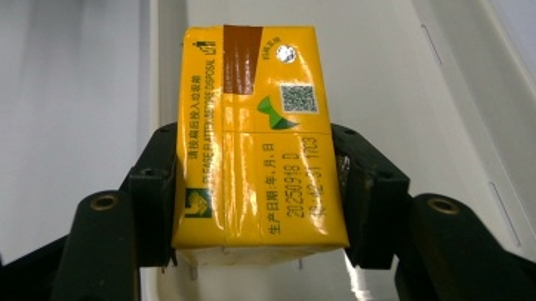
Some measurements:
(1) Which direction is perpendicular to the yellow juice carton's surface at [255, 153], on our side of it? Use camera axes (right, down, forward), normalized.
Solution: (0.13, -0.34, -0.93)
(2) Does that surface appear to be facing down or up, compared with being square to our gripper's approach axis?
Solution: Up.
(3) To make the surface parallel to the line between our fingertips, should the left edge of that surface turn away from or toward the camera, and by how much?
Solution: 0°.
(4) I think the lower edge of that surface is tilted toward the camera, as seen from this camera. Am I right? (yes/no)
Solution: Yes.
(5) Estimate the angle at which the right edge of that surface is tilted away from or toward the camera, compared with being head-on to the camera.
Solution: 6° away.
